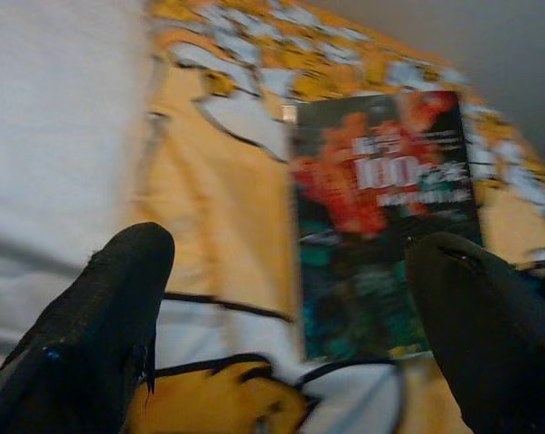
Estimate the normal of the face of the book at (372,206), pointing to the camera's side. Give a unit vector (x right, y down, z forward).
[-0.02, -0.19, -0.98]
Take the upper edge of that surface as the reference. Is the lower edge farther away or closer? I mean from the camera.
closer
